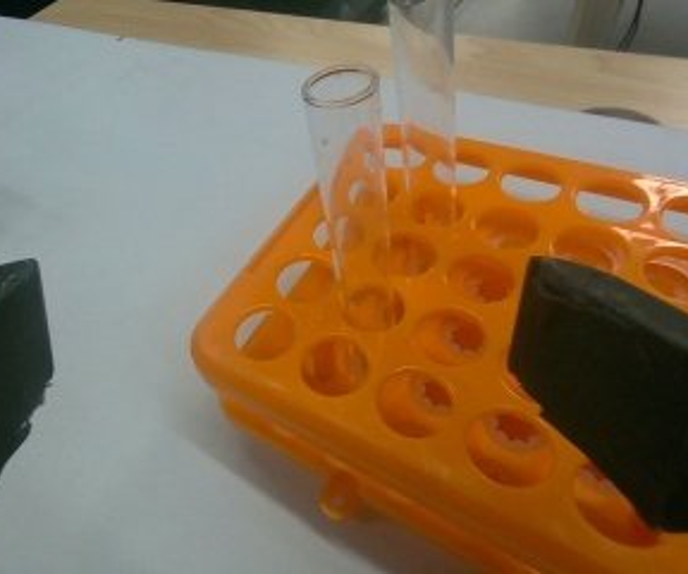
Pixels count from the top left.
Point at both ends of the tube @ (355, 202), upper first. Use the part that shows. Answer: (337, 65) and (372, 331)
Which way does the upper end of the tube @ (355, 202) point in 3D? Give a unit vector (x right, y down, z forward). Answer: (-0.11, -0.64, -0.76)
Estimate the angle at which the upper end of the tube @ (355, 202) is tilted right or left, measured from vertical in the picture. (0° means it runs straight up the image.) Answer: 7 degrees left
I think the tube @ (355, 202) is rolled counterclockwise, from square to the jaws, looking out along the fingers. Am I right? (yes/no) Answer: yes
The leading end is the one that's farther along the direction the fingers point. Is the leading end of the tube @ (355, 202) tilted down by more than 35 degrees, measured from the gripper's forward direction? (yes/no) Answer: yes
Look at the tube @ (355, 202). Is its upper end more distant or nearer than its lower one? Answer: nearer
